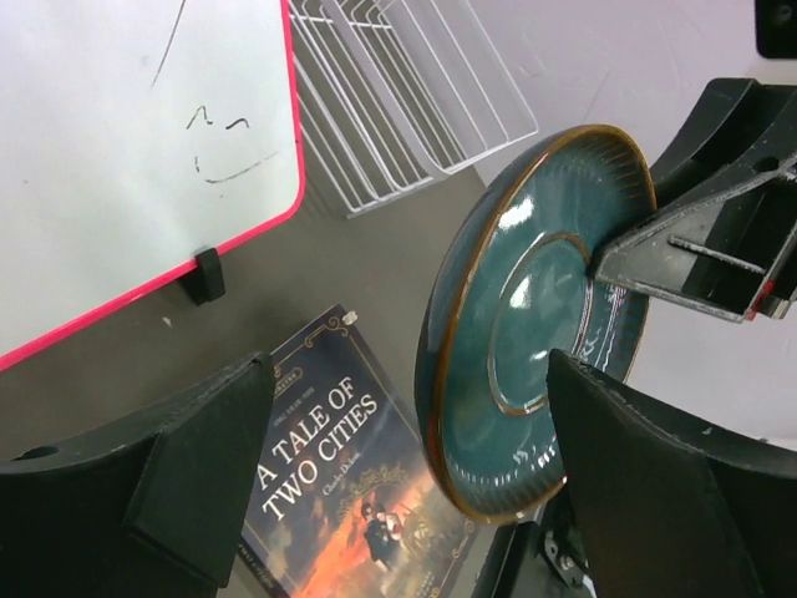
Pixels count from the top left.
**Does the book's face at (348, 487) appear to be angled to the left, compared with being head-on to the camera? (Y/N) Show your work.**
Normal (right, down, forward): x=0.68, y=-0.33, z=-0.65
Result: N

